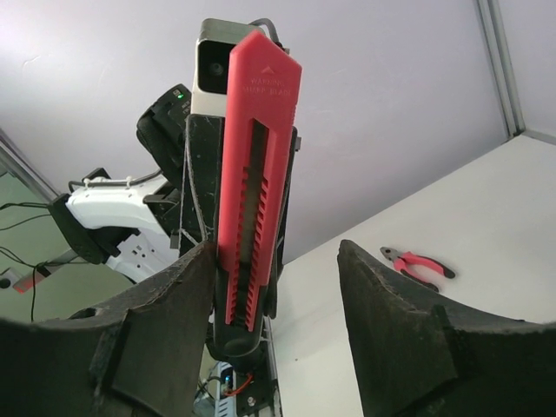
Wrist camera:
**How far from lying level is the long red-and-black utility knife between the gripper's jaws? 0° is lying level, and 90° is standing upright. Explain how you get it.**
Ends: upper column 270, row 33; lower column 233, row 356
Axis, lower to upper (right, down, forward): [0.14, -0.82, -0.56]
Up: [-0.49, -0.76, -0.43]
Result: 52°

